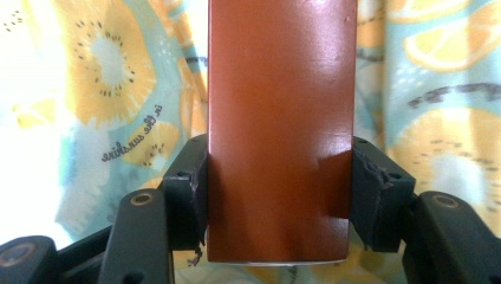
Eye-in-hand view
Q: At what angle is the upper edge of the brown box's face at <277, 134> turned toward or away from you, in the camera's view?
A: 0°
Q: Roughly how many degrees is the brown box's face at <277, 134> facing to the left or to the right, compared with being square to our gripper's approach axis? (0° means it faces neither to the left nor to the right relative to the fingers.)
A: 1° to the left
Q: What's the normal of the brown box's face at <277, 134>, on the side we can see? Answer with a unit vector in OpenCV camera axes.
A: x=0.00, y=0.04, z=-1.00
